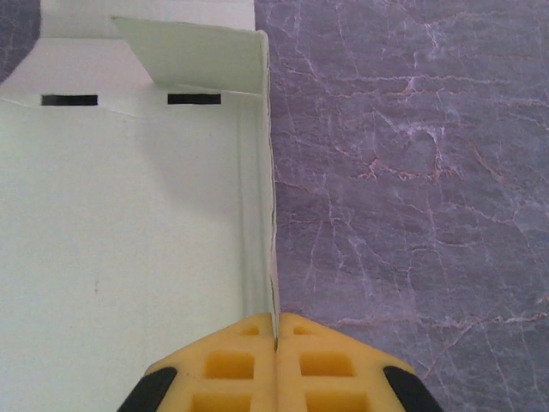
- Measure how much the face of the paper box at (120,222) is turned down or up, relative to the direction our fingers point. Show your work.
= Normal (right, down, forward): (0.06, -0.32, -0.95)
Fingers: (0.01, -0.44, 0.90)
Result: up by 45°
